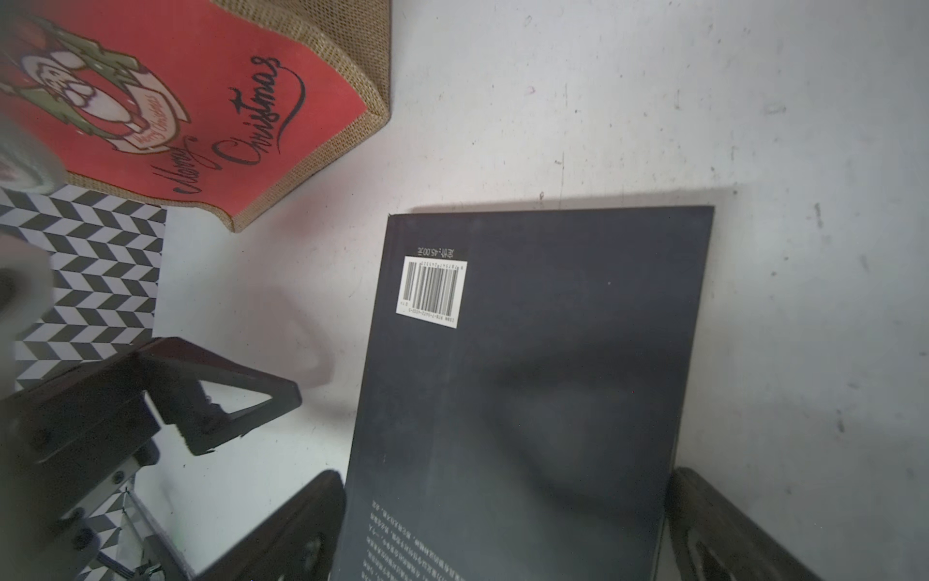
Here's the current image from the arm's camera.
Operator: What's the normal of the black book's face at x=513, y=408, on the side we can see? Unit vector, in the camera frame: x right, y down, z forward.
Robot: x=-0.62, y=-0.16, z=-0.77
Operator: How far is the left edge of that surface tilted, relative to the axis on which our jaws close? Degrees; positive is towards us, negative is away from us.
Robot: -35
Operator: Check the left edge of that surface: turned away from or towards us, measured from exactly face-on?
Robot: Away.
